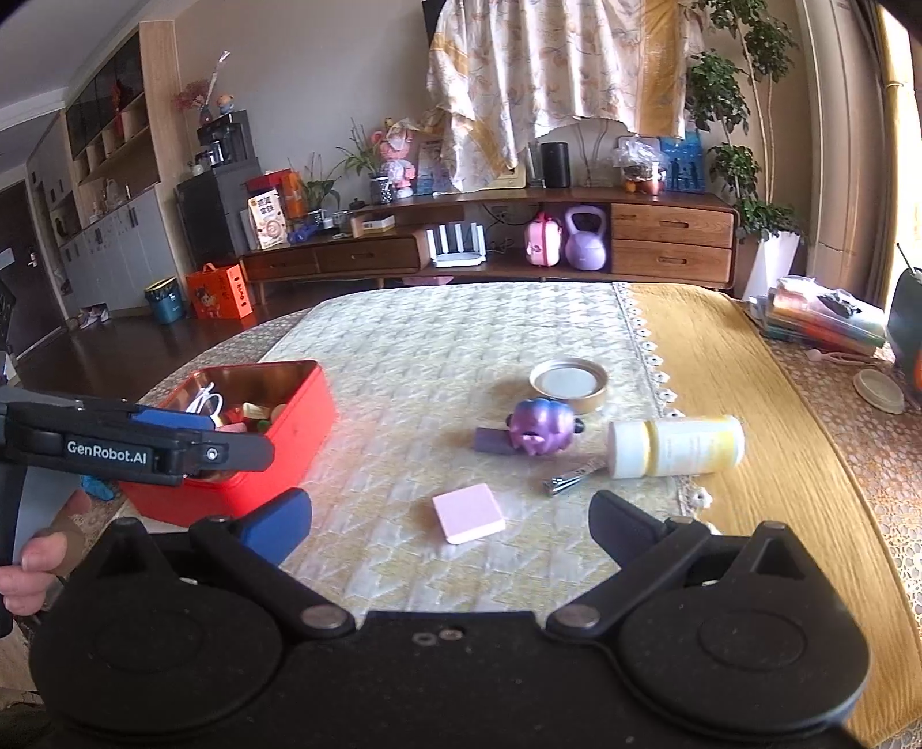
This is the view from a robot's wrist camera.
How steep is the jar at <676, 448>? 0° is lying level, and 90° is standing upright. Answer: 1 degree
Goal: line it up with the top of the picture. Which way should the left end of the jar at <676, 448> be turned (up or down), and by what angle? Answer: 0 degrees
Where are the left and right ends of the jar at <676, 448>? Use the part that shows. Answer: <607, 448> and <744, 447>
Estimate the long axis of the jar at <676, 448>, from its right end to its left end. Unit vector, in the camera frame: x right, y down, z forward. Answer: (-0.98, 0.00, 0.20)
